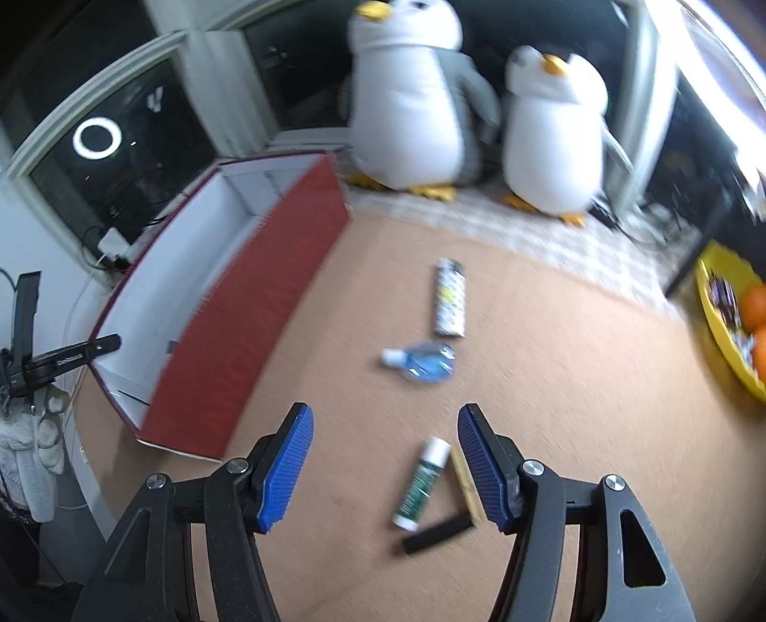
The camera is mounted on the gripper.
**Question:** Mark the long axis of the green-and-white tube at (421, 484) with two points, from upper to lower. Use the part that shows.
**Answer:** (442, 439) and (399, 528)

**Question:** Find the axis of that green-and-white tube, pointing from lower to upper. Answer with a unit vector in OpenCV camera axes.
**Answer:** x=0.44, y=-0.78, z=0.45

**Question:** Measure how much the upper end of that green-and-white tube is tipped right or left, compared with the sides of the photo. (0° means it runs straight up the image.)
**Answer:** Right by 26 degrees.

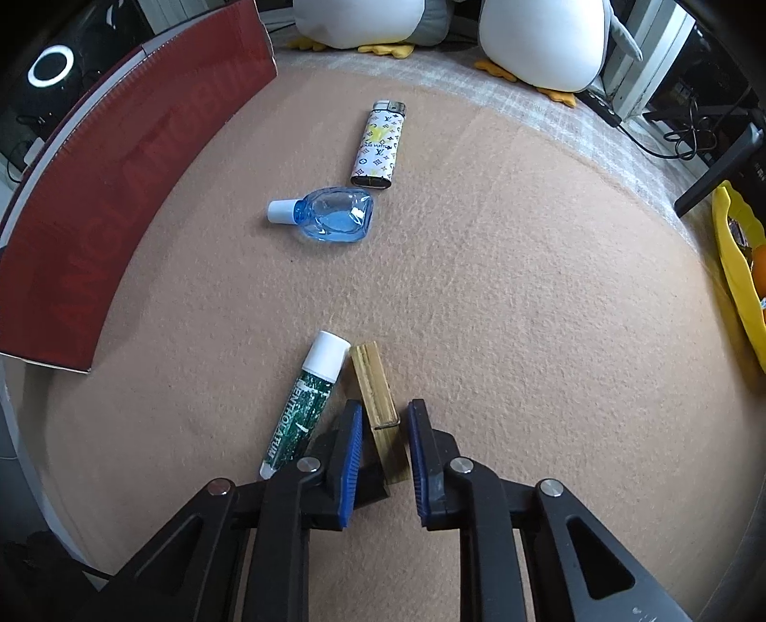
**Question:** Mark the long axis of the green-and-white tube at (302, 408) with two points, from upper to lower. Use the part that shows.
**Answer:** (338, 336) and (269, 481)

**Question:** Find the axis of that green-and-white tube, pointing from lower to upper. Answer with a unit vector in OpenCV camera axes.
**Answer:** x=0.43, y=-0.86, z=0.27

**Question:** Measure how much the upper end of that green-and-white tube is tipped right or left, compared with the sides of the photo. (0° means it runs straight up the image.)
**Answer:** Right by 26 degrees.

